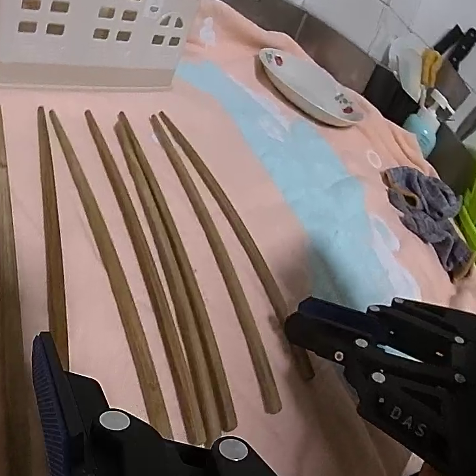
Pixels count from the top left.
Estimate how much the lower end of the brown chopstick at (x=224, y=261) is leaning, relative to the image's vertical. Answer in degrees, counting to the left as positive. -23
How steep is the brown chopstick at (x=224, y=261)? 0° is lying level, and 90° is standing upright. 0°
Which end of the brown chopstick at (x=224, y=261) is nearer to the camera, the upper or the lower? The lower end
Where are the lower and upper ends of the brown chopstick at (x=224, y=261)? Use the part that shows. (x=274, y=413) and (x=151, y=117)
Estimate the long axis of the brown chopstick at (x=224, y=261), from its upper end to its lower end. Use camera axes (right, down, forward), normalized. [0.40, 0.77, -0.49]
